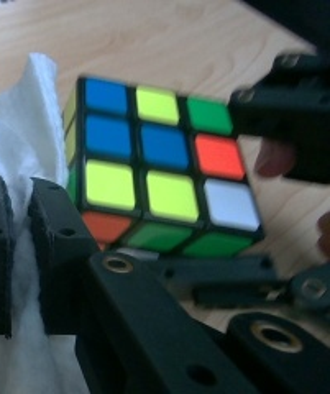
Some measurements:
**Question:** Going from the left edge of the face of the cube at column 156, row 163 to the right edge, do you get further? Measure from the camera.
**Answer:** yes

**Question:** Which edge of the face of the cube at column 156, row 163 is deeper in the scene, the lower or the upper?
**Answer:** the upper edge

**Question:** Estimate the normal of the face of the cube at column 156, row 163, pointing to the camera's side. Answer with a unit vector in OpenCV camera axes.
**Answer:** [0.47, -0.50, -0.73]

